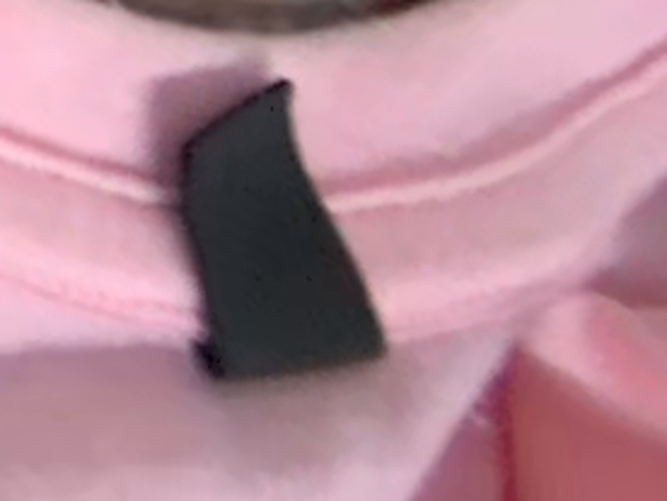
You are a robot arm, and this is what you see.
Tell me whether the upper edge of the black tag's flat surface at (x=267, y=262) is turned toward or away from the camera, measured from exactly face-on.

toward

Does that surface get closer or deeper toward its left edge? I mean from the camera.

closer

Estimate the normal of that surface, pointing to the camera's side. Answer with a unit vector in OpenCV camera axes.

(0.77, 0.24, -0.59)

